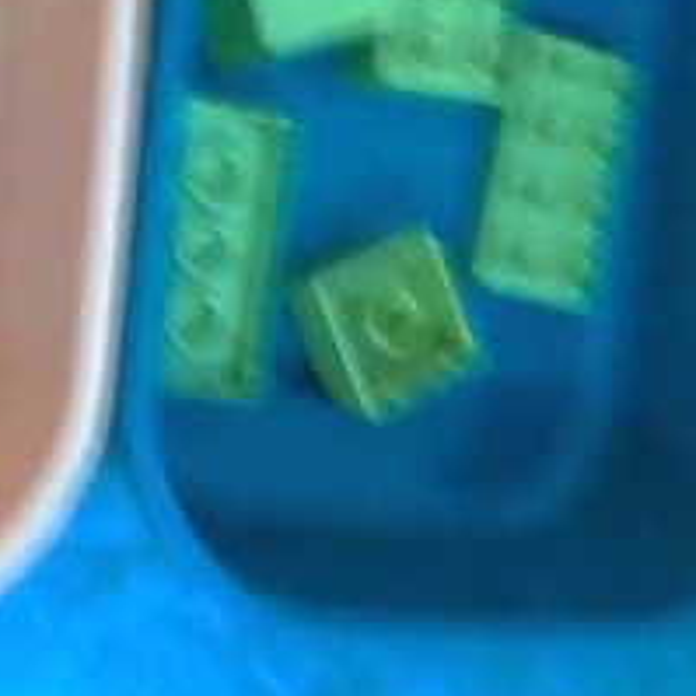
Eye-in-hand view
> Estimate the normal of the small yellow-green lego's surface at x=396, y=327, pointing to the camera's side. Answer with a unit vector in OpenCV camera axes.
[0.38, 0.10, -0.92]
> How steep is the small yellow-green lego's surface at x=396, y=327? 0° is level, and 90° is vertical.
6 degrees.
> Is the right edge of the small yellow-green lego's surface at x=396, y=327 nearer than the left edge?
Nope.
